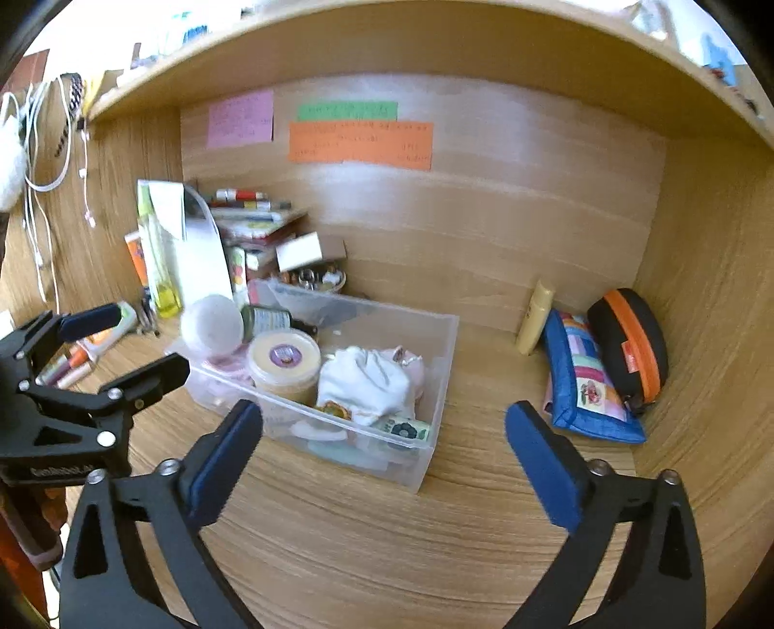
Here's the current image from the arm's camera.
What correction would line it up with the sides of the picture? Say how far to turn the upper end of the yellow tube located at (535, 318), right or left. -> Turn it left by 21°.
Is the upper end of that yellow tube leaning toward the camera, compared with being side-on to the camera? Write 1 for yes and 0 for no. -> 1
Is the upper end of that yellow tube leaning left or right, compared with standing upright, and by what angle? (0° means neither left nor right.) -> 0°.
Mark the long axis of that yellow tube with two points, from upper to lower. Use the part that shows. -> (548, 282) and (520, 354)
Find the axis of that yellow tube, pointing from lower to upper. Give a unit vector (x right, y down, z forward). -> x=0.06, y=-0.83, z=-0.56
